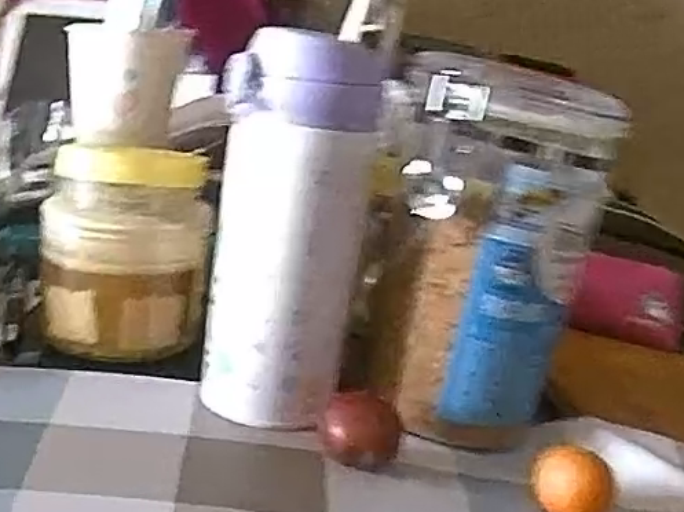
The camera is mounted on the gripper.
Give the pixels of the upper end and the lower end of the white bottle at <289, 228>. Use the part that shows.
<316, 32> and <263, 427>
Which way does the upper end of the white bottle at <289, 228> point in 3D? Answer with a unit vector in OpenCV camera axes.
[0.16, -0.96, -0.24]
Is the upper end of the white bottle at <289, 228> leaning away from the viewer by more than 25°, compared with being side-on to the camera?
No
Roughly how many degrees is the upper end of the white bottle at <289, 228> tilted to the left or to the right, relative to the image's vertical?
To the right by 8°
